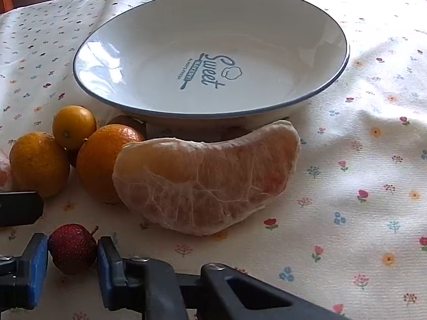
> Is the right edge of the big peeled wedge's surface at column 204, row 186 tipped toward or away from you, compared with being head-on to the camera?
Away.
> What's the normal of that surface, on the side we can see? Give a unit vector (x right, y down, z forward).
[0.25, 0.06, -0.97]
